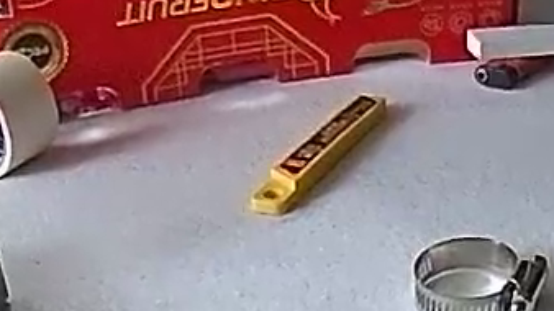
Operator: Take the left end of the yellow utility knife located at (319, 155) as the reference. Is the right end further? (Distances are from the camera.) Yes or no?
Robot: Yes.
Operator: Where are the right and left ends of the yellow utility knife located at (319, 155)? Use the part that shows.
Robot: (383, 96) and (256, 216)
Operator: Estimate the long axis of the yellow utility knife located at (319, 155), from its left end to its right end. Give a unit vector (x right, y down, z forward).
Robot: (0.47, -0.44, 0.76)
